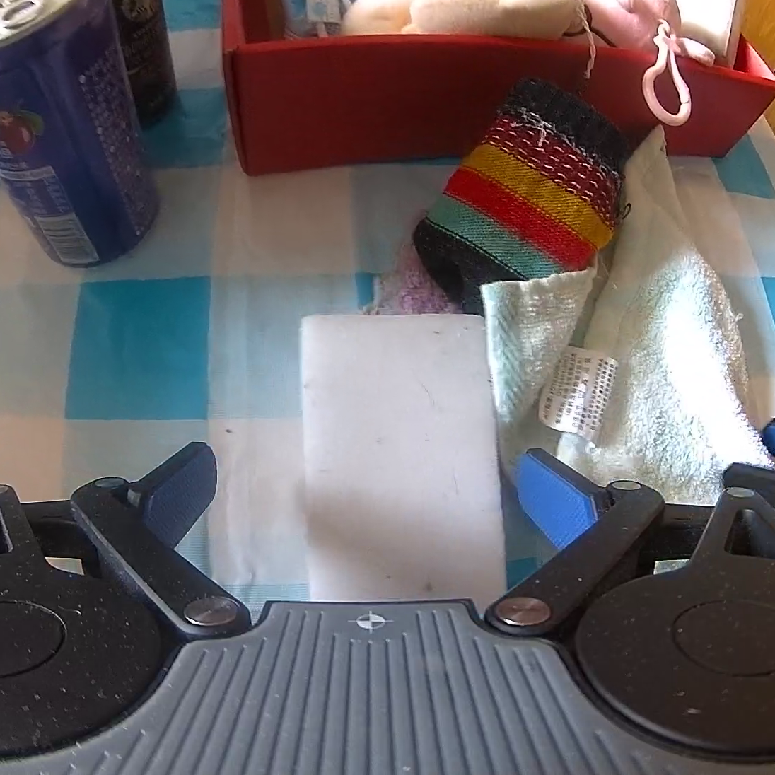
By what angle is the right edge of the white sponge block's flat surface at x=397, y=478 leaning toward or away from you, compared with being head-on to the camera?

away from me by 8°

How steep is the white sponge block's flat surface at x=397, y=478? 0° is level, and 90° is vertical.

4°

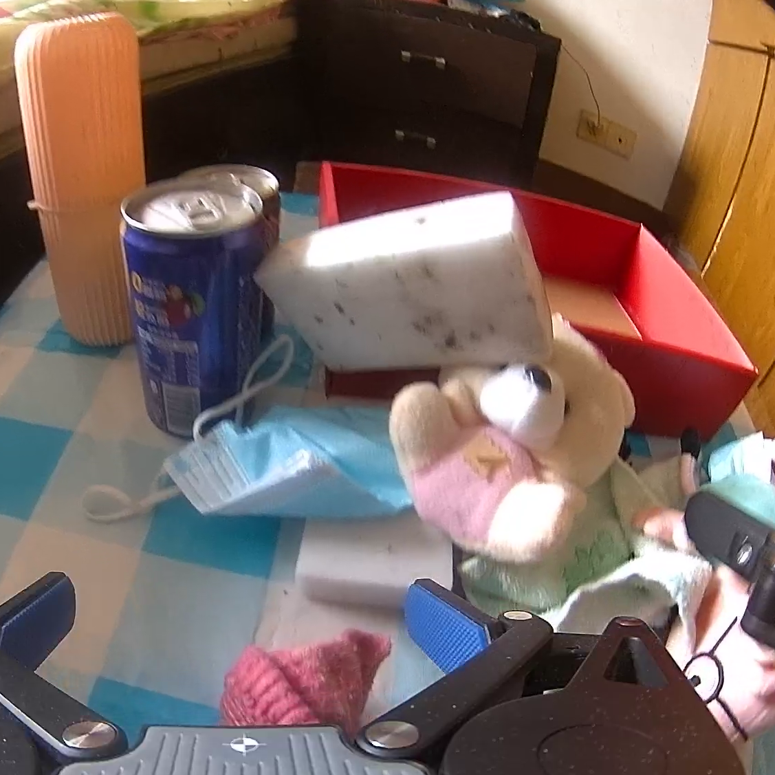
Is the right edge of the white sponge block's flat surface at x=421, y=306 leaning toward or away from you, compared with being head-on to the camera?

toward me

